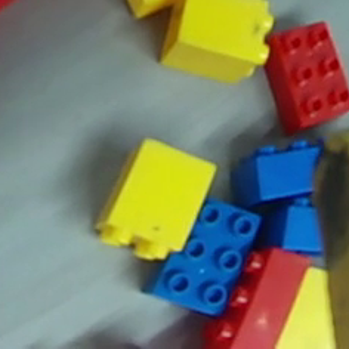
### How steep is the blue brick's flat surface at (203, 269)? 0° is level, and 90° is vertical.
1 deg

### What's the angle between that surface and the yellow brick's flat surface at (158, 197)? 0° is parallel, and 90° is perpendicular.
0 deg

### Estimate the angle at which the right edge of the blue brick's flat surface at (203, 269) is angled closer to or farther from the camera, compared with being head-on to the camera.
farther by 19 deg

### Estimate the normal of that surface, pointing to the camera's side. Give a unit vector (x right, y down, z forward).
[0.28, -0.17, -0.95]

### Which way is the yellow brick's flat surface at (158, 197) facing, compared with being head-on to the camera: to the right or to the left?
right

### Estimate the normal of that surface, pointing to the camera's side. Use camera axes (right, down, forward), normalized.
[0.28, -0.16, -0.95]

